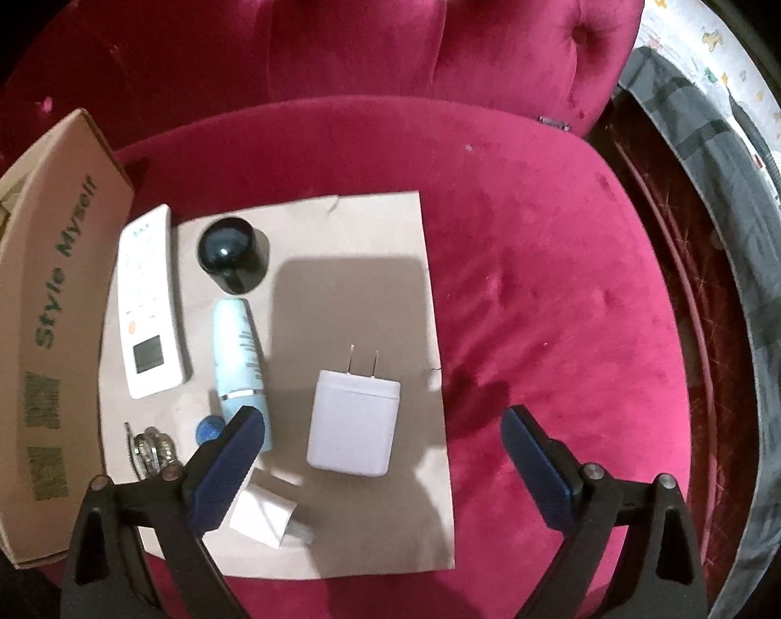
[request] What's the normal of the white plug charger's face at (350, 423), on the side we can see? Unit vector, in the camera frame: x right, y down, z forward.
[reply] [0.07, -0.23, -0.97]
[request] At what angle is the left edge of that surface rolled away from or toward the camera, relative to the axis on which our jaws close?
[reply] toward by 3 degrees
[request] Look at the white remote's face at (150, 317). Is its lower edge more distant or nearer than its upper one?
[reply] nearer
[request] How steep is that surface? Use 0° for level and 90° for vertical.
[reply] 5 degrees
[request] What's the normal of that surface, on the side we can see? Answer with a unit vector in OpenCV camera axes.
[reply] [0.11, -0.23, -0.97]
